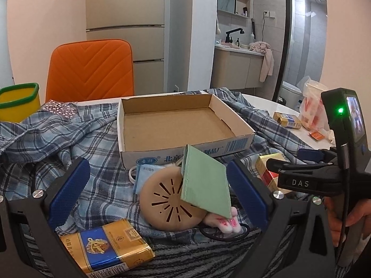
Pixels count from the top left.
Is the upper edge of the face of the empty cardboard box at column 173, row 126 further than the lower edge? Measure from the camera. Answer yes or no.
Yes.
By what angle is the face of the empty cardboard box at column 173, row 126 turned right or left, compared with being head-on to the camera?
8° right.
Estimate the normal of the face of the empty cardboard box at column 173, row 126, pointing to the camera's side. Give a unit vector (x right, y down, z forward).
x=0.13, y=-0.77, z=-0.62
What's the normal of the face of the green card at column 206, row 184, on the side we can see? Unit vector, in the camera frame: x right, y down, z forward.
x=0.55, y=-0.69, z=-0.47
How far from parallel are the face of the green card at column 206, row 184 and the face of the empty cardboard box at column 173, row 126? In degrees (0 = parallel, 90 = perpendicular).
26°.
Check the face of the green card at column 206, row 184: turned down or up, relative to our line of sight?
Up.
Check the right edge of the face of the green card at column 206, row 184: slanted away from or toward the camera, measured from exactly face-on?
Away from the camera.
